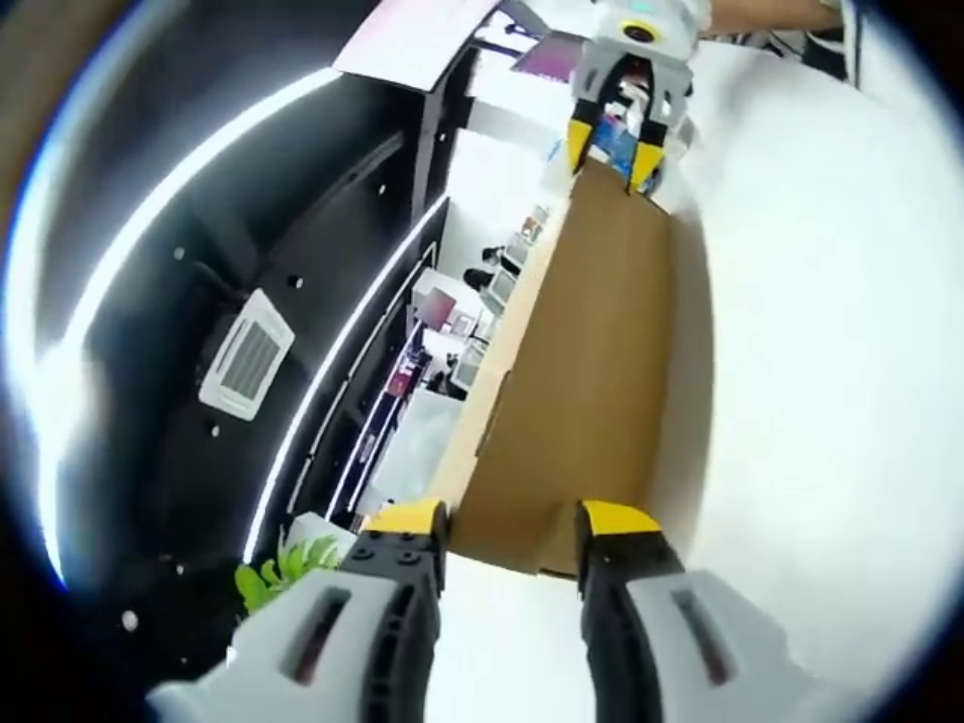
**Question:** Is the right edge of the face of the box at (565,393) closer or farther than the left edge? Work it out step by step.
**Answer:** Normal (right, down, forward): [0.31, -0.30, -0.90]
Result: farther

